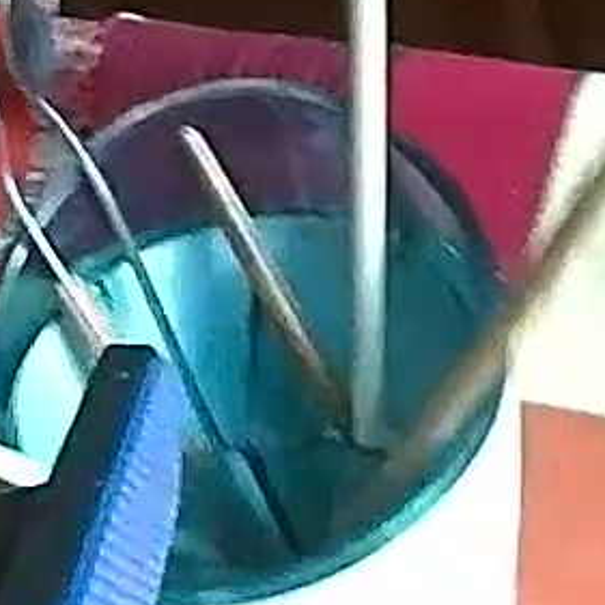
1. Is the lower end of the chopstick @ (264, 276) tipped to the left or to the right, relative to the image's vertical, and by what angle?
28° to the right.
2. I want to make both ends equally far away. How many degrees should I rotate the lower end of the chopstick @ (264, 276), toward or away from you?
Turn it 8° toward me.
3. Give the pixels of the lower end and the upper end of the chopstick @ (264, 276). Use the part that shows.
(344, 427) and (186, 124)
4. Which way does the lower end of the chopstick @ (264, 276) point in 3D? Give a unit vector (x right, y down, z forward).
[0.46, 0.88, 0.16]
